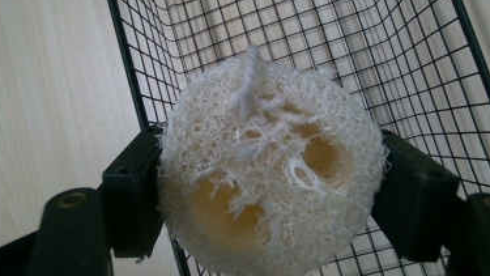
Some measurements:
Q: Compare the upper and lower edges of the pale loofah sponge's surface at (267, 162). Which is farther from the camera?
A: Lower.
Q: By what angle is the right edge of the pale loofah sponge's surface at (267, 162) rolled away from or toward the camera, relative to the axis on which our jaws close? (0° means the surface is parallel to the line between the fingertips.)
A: 2° toward.
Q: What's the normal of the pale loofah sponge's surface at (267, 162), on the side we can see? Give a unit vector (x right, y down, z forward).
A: [0.00, 0.20, -0.98]
